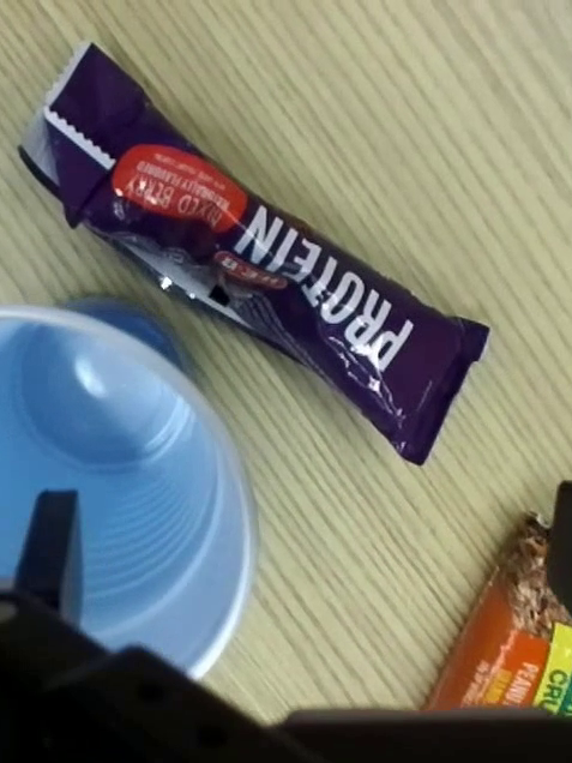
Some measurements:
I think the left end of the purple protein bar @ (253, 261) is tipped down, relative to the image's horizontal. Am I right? Nope
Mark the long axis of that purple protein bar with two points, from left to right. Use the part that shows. (33, 117) and (472, 404)
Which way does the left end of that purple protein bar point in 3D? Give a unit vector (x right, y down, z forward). (-0.82, -0.53, -0.21)
